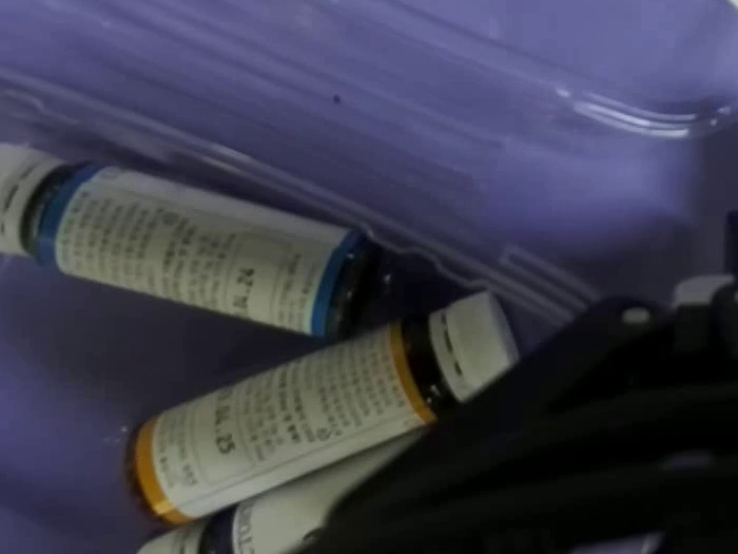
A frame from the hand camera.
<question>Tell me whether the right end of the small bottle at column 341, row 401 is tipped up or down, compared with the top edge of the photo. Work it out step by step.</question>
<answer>Ends: right column 510, row 329; left column 133, row 489
Result: up</answer>
